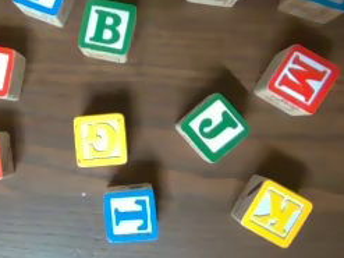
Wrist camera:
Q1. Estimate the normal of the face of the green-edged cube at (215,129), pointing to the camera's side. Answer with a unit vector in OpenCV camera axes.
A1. (0.06, 0.01, -1.00)

